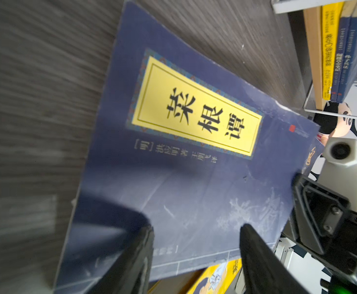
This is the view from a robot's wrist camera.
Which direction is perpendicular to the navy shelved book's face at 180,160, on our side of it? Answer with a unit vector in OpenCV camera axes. x=0.41, y=0.25, z=-0.88
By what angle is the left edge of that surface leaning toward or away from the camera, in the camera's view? 26° toward the camera
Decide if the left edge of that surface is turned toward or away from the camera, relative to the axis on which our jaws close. toward the camera
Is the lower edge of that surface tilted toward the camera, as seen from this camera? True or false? false
